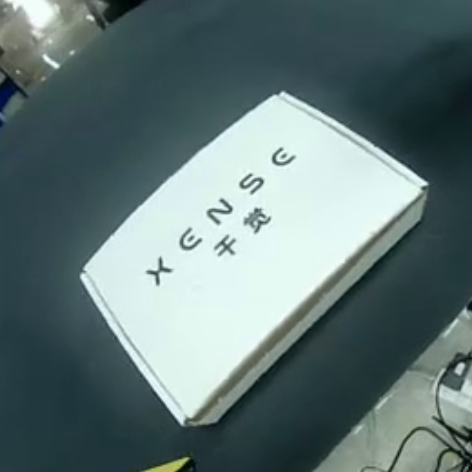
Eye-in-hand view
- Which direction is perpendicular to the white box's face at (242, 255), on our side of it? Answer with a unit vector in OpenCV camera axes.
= (-0.31, -0.48, -0.82)
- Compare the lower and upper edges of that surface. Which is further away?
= the upper edge
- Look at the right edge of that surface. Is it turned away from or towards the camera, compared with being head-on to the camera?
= towards the camera
